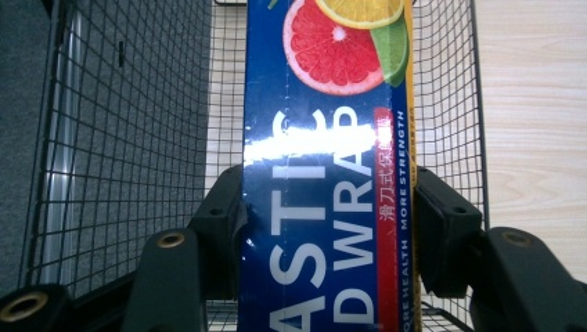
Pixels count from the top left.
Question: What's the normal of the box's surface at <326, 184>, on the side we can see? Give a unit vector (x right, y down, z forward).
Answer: [-0.08, -0.14, -0.99]

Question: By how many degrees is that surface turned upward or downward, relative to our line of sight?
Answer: 4 deg upward

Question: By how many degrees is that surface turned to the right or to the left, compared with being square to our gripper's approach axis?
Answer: 5 deg to the left

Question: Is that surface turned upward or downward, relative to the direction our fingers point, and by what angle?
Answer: 25 deg upward

